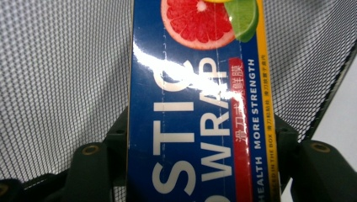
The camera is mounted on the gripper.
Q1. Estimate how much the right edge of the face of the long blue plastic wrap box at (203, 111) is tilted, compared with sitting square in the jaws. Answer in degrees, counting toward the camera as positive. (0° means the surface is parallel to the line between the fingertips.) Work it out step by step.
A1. Normal (right, down, forward): [-0.02, -0.17, -0.98]
Line between the fingertips: [1.00, 0.01, 0.01]
Result: 1

